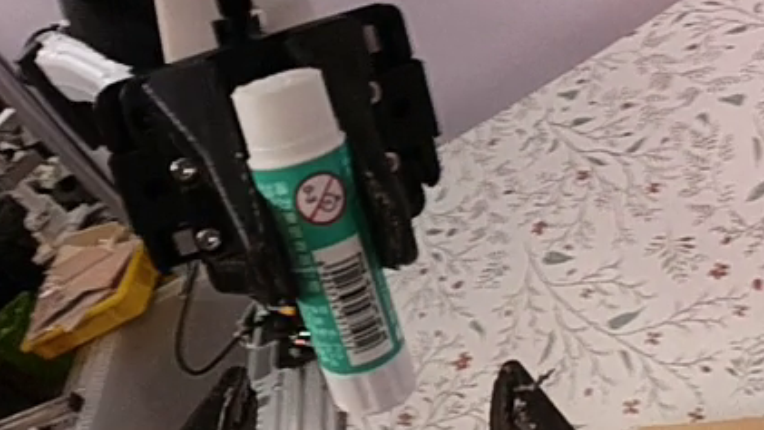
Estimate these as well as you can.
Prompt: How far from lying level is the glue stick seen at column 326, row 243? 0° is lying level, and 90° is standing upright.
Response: 65°.

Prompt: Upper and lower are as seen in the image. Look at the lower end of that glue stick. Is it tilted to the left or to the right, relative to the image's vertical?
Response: To the right.

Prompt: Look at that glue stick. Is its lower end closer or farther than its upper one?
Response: Farther.

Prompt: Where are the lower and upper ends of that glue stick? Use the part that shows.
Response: column 382, row 411 and column 275, row 74

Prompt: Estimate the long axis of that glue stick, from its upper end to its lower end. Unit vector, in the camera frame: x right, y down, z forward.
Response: x=0.25, y=0.89, z=0.38

